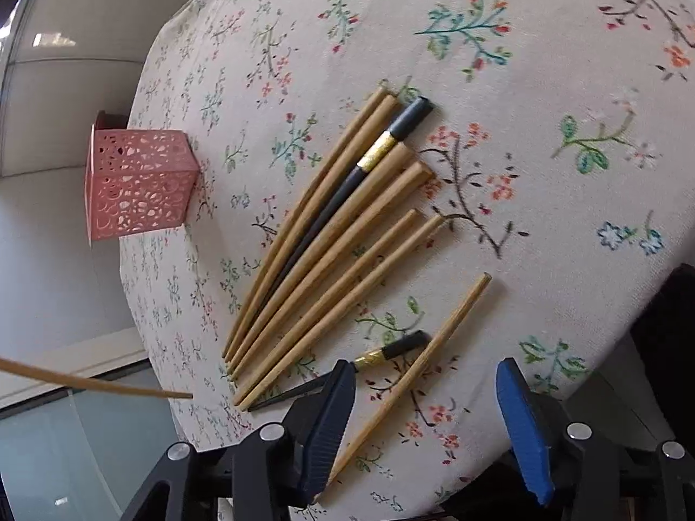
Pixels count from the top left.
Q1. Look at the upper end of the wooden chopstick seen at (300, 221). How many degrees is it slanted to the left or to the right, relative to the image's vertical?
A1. 32 degrees right

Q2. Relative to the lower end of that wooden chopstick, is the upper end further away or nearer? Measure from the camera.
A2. nearer

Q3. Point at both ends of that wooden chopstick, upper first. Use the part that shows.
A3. (391, 94) and (227, 359)

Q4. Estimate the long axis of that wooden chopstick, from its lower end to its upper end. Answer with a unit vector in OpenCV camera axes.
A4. [0.52, -0.65, -0.56]

